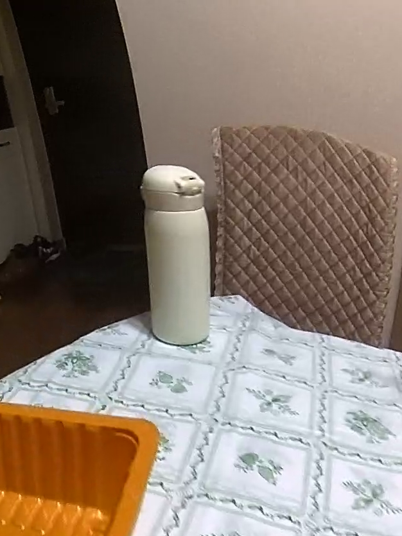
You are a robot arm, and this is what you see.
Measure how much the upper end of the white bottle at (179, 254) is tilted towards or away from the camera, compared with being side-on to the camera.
19° towards the camera.
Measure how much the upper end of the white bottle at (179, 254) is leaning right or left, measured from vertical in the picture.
3° left.
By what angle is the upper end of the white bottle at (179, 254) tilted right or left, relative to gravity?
0°.
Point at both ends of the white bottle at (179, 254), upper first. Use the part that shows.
(171, 165) and (181, 345)
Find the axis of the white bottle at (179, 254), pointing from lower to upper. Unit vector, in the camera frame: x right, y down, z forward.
x=0.01, y=-0.94, z=-0.34
